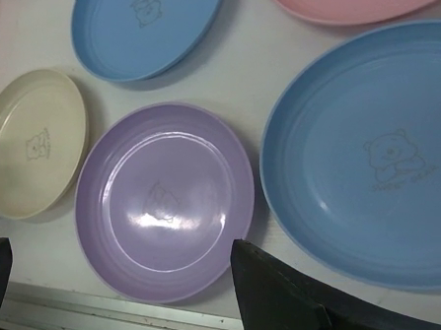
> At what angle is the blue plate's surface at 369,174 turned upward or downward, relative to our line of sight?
upward by 11°
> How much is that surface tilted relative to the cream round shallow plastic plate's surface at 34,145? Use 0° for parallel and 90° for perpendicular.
1°
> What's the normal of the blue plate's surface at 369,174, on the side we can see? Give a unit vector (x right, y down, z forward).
(-0.35, -0.22, -0.91)
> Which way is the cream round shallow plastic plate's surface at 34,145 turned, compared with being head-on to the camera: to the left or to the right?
to the left
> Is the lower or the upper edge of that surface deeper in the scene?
the upper edge
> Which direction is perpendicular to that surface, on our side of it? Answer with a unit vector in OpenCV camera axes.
(-0.33, -0.22, -0.92)
